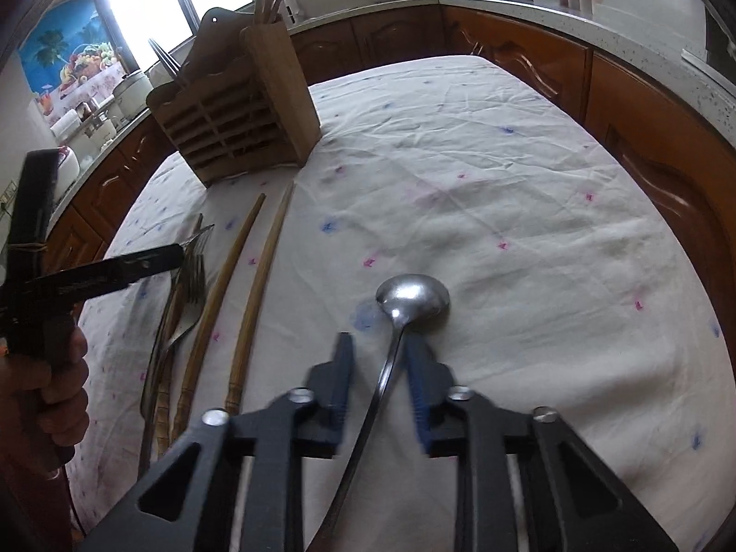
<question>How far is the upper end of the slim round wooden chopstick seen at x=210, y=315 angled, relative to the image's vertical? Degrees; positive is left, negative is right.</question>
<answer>-19</answer>
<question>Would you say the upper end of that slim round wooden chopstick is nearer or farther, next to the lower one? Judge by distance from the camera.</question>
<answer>Farther.</answer>
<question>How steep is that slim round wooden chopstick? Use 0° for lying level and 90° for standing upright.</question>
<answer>1°.</answer>
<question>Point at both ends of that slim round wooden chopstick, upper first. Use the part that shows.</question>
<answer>x=263, y=193 and x=177, y=442</answer>
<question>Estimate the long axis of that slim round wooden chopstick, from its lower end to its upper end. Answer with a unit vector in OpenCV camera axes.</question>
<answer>[0.12, -0.84, 0.53]</answer>
